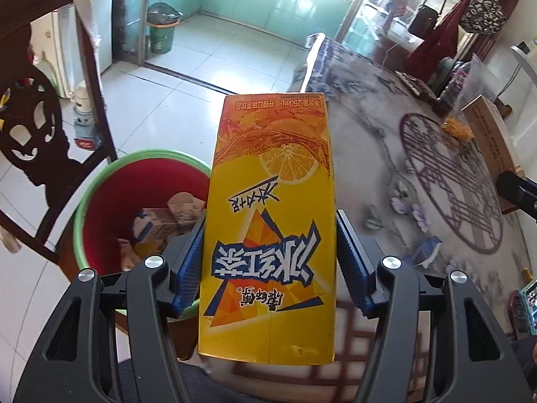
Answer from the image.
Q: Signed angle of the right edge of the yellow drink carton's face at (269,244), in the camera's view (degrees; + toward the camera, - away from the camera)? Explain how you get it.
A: Normal (right, down, forward): x=-0.08, y=-0.31, z=-0.95
Result: 5
